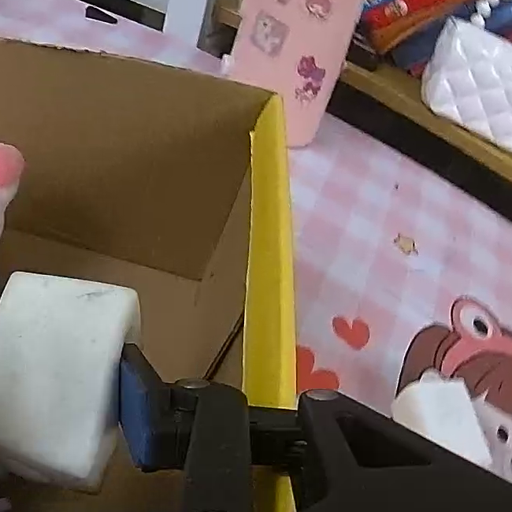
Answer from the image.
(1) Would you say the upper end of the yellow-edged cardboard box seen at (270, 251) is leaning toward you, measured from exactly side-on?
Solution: No.
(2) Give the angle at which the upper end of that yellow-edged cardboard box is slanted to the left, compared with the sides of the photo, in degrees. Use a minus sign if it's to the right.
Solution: 0
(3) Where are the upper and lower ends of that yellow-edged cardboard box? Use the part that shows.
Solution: (265, 96) and (264, 407)
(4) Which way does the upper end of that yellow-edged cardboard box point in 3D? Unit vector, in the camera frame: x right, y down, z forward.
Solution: [0.02, -0.68, 0.73]
